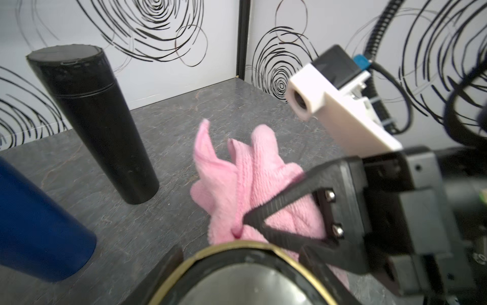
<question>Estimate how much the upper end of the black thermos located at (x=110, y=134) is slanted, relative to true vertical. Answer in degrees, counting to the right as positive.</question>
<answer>-2</answer>
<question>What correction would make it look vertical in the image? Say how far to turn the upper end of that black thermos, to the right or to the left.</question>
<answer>Turn it 31° right</answer>
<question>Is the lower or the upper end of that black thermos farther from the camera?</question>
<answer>Lower</answer>
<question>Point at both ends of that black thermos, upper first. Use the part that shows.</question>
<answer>(x=56, y=45) and (x=149, y=199)</answer>
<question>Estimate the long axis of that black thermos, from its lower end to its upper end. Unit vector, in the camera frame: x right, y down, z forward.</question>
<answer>[0.05, -0.71, -0.70]</answer>
